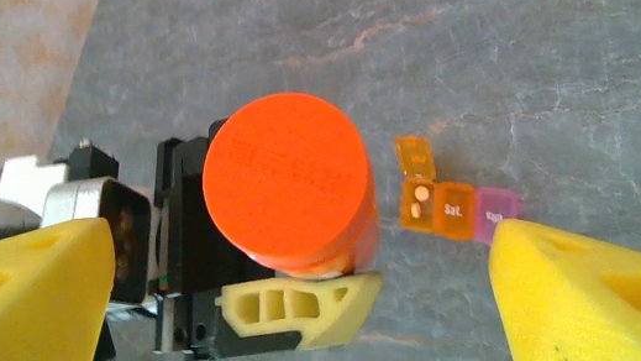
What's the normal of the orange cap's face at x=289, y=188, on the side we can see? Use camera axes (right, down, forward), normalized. [-0.12, -0.22, -0.97]
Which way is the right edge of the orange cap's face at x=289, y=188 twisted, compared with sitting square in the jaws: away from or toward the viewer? toward
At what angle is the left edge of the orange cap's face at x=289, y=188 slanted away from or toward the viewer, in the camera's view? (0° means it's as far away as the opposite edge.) 10° away
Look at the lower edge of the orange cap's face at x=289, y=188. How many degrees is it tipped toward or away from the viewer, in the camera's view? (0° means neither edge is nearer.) 12° toward
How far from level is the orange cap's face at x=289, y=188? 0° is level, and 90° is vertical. 25°
